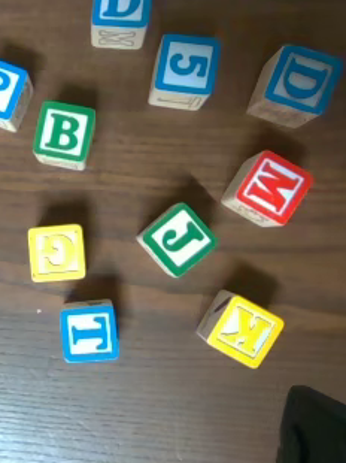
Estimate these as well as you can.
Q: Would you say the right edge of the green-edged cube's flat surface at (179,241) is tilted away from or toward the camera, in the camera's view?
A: Away
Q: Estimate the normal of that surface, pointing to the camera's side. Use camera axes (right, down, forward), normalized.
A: (0.14, -0.01, -0.99)
